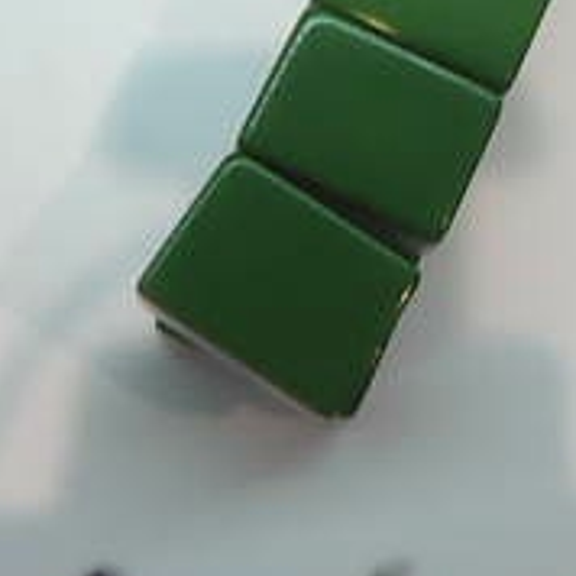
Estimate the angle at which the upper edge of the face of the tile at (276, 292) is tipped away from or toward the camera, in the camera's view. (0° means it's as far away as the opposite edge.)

7° away from the camera

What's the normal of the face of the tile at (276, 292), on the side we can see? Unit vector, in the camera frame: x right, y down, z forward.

x=0.08, y=-0.12, z=-0.99

